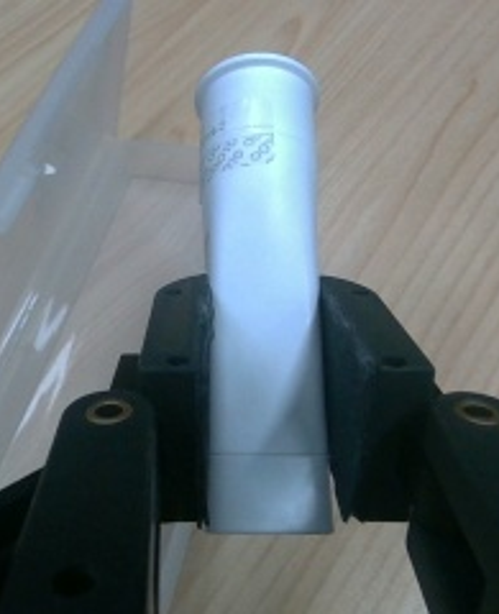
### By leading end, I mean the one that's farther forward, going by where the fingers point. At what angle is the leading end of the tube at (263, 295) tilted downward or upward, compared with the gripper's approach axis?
up by 58 degrees

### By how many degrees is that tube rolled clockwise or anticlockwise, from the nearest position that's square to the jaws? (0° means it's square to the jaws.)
anticlockwise by 2 degrees

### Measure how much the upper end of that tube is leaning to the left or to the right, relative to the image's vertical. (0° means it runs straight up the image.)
left by 3 degrees

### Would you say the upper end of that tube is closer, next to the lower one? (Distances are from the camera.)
nope

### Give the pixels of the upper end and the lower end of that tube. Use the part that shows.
(249, 54) and (276, 533)

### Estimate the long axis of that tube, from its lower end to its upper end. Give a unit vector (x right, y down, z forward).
(-0.05, -0.97, 0.24)

